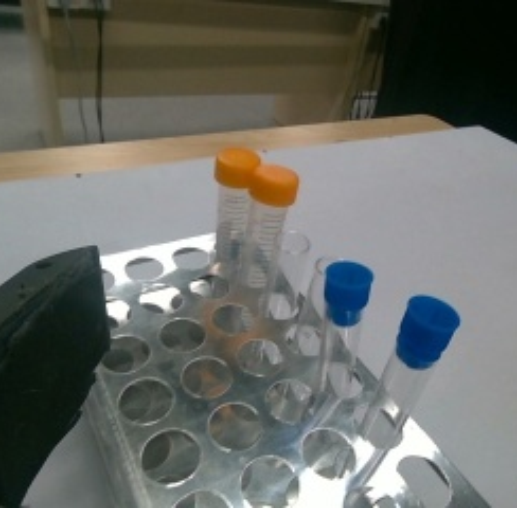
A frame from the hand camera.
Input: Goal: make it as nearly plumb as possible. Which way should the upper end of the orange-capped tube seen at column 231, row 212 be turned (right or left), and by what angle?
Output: turn it 1° right
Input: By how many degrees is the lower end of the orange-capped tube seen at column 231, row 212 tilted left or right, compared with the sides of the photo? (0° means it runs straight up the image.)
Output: 4° left
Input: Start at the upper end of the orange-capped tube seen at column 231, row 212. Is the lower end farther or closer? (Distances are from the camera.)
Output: farther
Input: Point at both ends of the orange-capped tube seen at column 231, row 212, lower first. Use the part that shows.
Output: column 226, row 276 and column 236, row 147
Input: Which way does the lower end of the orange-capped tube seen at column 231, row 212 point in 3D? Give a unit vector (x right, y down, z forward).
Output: [-0.10, 0.78, 0.62]
